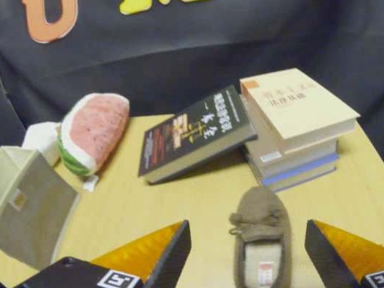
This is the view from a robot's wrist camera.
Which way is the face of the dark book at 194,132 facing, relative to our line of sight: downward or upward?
Upward.
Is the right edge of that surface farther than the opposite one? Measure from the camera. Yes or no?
No.
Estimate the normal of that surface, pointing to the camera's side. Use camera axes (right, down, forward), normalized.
[-0.55, -0.58, -0.60]
